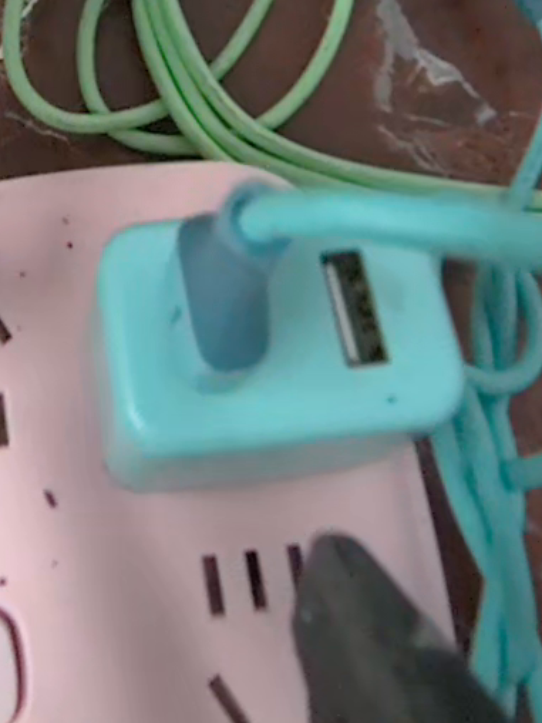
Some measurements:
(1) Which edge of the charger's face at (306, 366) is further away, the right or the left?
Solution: Right
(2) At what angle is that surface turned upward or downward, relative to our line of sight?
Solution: Up by 4 degrees
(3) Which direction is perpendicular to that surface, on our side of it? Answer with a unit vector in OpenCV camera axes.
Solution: x=0.21, y=-0.07, z=-0.98
